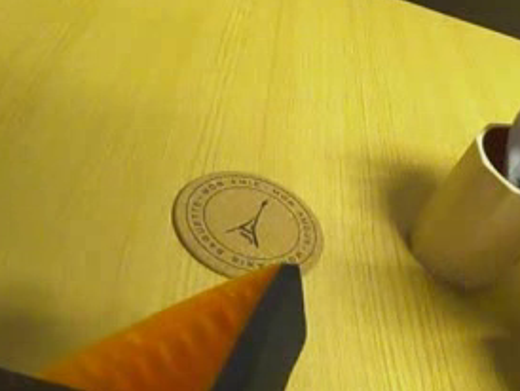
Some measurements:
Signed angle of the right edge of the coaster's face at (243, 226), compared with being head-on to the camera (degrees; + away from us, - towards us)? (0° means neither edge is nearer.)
20

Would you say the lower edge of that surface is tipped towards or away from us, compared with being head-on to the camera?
towards

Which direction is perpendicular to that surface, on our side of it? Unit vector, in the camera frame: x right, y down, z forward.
[0.31, -0.61, -0.73]

